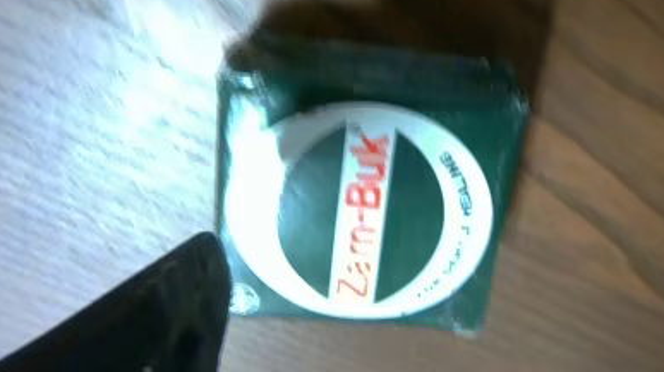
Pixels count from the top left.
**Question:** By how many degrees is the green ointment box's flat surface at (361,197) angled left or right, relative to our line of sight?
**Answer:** 2° left.

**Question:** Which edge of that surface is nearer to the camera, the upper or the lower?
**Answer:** The upper edge.

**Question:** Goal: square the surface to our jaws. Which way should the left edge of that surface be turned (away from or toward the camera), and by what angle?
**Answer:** Turn it 8° away from the camera.

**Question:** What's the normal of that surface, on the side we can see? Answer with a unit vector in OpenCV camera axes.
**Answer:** (-0.08, 0.48, -0.87)

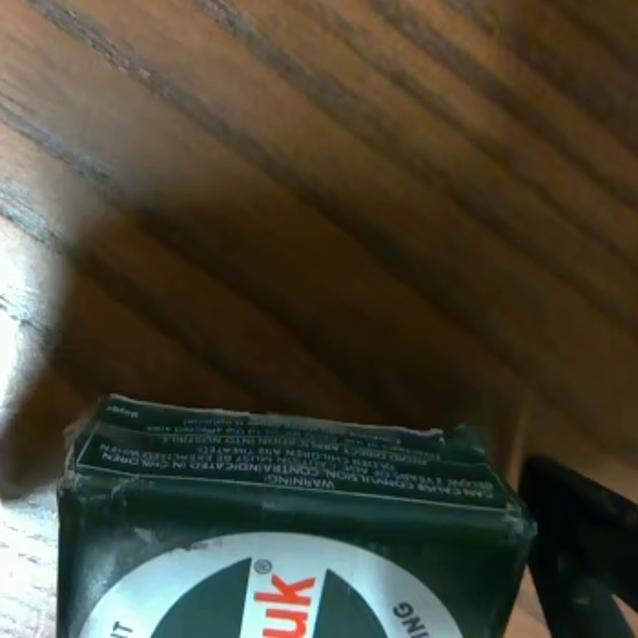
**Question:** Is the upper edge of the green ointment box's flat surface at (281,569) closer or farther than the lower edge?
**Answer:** Closer.

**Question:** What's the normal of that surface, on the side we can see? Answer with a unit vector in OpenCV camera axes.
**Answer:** (0.13, 0.26, -0.96)

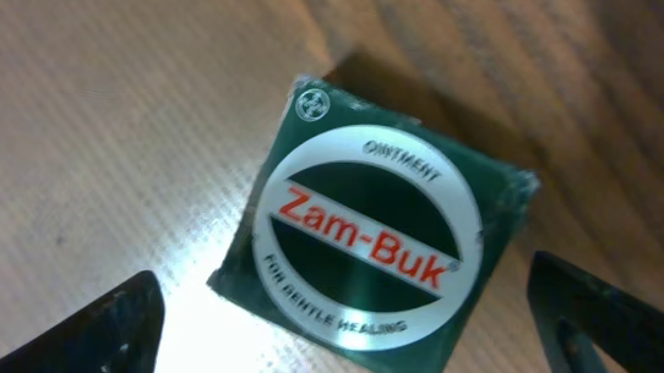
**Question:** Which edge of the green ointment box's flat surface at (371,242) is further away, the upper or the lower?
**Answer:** The lower edge.

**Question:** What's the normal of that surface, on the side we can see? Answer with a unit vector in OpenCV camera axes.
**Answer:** (-0.14, 0.13, -0.98)

